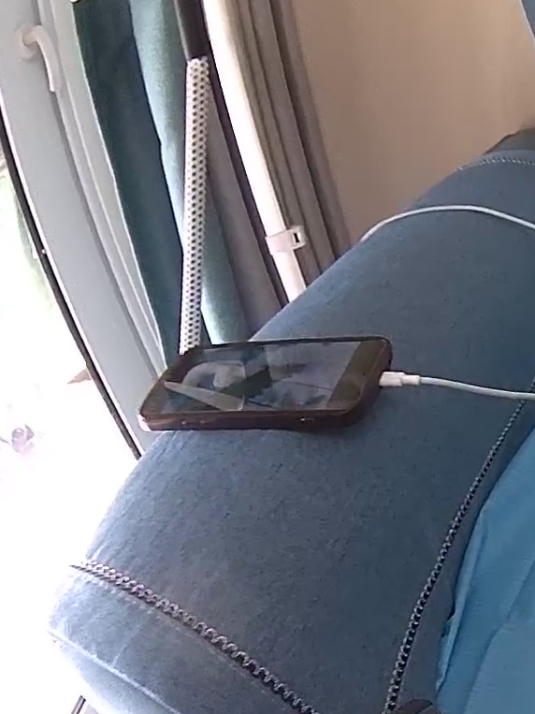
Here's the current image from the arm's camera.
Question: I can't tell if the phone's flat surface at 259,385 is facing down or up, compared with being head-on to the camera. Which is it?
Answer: Up.

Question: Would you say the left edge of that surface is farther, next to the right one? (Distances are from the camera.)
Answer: Yes.

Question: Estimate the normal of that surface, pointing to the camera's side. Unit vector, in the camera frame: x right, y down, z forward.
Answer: (-0.28, -0.82, -0.49)

